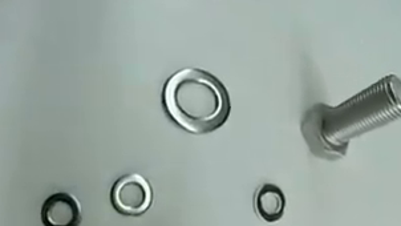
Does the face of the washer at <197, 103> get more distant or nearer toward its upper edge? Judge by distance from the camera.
More distant.
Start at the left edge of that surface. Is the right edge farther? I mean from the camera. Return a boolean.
True
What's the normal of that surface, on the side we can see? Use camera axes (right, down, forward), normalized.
(0.28, -0.39, -0.88)
